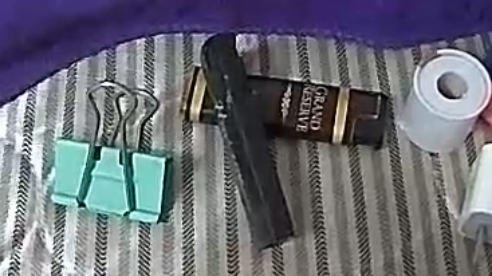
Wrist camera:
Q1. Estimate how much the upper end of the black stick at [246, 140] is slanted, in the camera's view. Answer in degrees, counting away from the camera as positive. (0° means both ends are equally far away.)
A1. 11

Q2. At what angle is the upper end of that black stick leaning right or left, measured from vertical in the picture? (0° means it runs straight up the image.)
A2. Left by 18°.

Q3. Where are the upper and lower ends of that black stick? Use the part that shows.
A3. [213, 36] and [279, 244]

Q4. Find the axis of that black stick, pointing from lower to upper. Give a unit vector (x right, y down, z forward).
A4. [-0.29, -0.94, 0.20]

